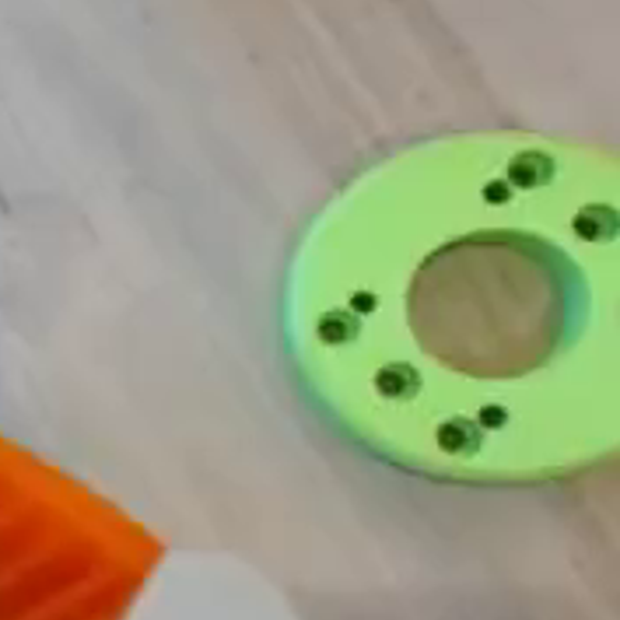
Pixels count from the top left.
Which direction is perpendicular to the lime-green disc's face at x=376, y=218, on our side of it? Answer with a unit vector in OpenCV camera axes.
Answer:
[0.14, -0.11, -0.98]
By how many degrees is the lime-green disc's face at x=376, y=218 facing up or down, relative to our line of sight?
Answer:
Up by 10 degrees.
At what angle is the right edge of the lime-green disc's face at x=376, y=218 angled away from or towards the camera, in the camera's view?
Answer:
Away by 10 degrees.
